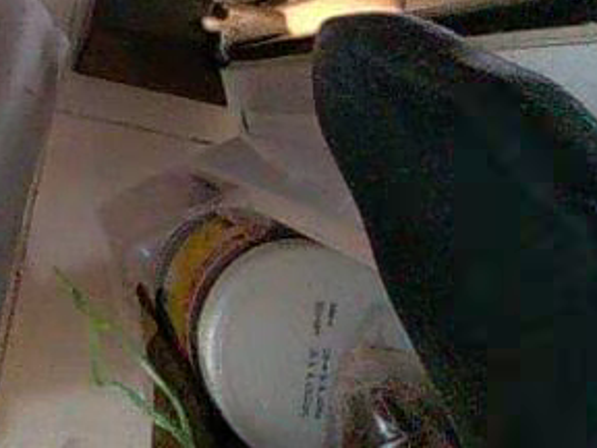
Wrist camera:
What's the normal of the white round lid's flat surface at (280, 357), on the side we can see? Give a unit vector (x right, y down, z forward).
(-0.08, 0.01, -1.00)
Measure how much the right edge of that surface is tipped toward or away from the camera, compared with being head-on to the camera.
6 degrees toward.
